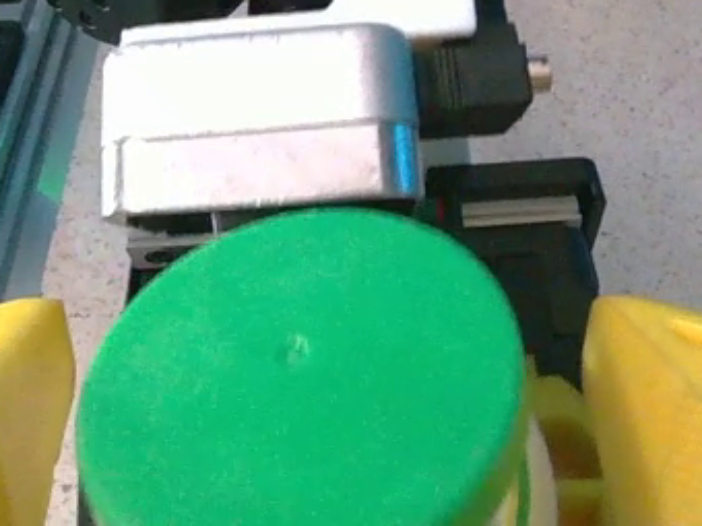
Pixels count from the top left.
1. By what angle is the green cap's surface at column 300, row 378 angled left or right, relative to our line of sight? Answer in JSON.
{"direction": "left", "degrees": 9}
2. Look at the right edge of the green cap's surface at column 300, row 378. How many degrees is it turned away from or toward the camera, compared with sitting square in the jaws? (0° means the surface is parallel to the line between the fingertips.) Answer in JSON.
{"direction": "toward", "degrees": 6}
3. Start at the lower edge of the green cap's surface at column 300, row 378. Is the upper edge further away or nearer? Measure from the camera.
Further away.
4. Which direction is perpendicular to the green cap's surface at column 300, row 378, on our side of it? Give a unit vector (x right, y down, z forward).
[-0.09, -0.60, -0.79]
